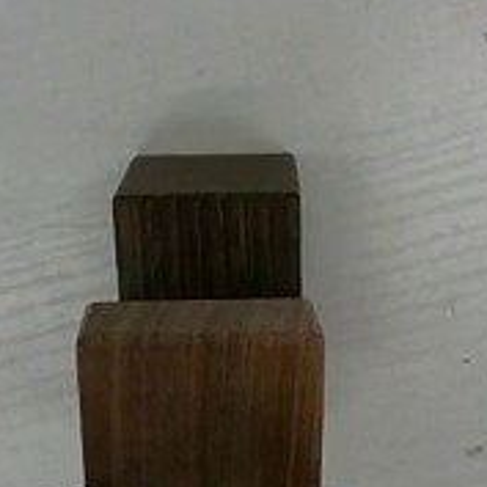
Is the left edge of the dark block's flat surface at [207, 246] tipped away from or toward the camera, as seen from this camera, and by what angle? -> Away by 3 degrees.
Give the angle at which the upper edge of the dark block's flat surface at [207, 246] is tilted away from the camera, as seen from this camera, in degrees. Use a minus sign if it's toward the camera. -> -13
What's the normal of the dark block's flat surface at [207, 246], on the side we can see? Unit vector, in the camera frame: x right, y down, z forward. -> x=-0.03, y=0.22, z=-0.98
